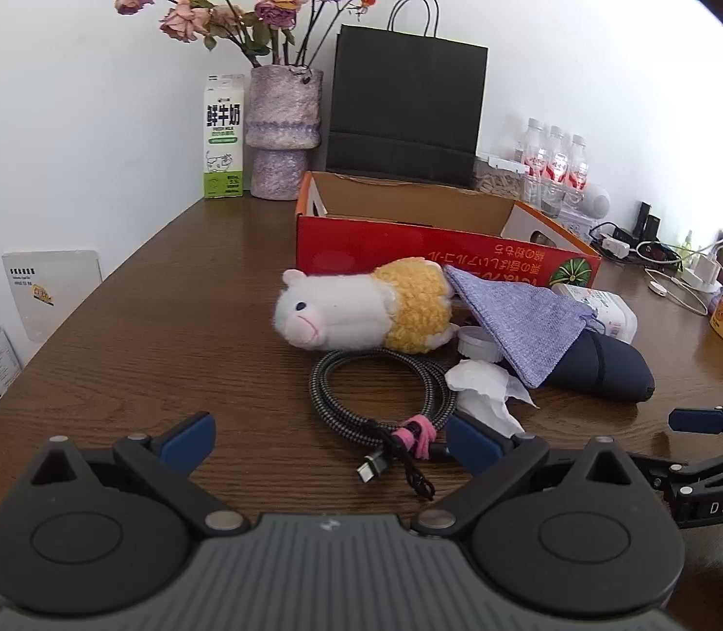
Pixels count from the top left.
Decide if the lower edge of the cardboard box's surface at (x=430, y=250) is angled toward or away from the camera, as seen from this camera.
away
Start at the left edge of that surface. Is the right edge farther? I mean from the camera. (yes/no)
yes
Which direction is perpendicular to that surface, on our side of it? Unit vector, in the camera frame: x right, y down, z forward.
x=0.08, y=0.57, z=-0.82
